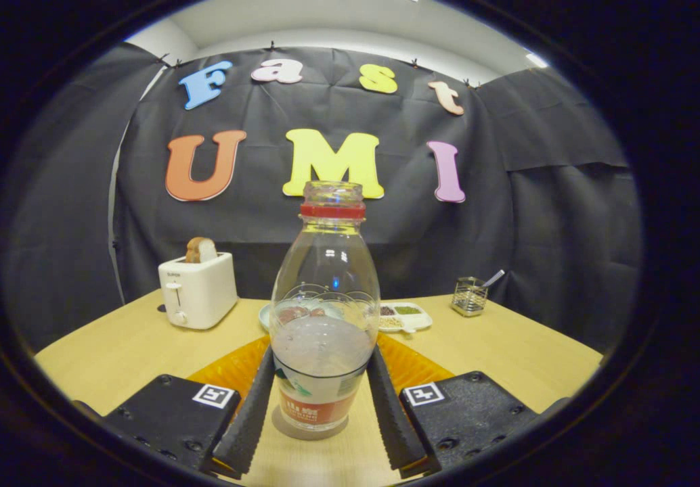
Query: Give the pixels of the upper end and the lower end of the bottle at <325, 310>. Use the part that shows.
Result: <338, 181> and <308, 432>
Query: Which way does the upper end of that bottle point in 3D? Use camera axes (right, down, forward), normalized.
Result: x=0.08, y=-0.99, z=0.06
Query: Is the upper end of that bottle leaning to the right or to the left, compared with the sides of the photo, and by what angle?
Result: 7° right.
